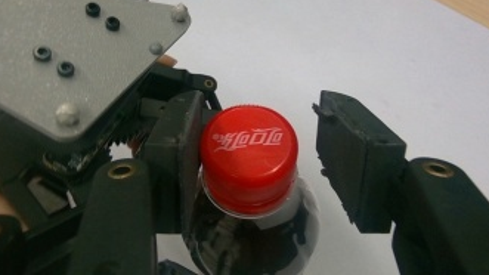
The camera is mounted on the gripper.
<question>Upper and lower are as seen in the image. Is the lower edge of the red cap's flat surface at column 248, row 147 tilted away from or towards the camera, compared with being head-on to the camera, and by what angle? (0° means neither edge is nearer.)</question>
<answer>34° towards the camera</answer>
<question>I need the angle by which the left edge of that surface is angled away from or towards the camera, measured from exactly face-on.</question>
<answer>0°</answer>
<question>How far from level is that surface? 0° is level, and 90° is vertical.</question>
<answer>6°</answer>
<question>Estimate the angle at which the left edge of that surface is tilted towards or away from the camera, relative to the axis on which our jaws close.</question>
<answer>3° away from the camera</answer>
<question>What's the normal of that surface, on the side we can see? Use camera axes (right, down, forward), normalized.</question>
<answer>x=-0.01, y=-0.58, z=-0.81</answer>
